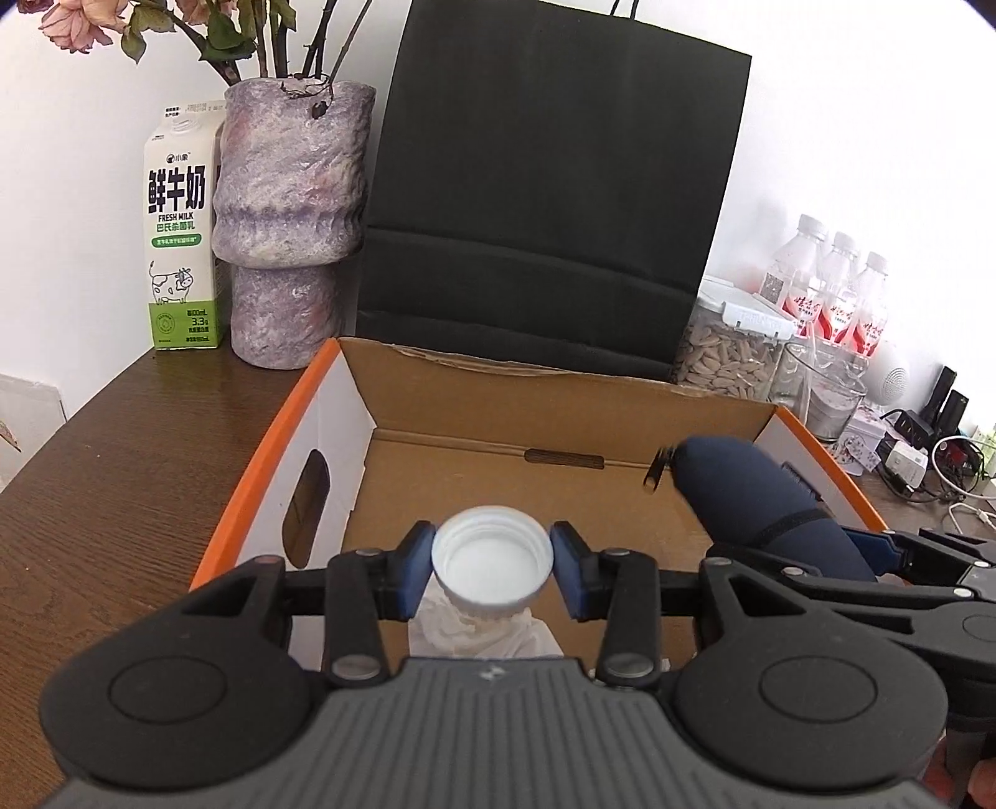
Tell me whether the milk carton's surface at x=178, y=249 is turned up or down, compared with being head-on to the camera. Down
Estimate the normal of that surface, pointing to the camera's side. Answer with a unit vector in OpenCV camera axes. x=0.27, y=0.51, z=-0.82
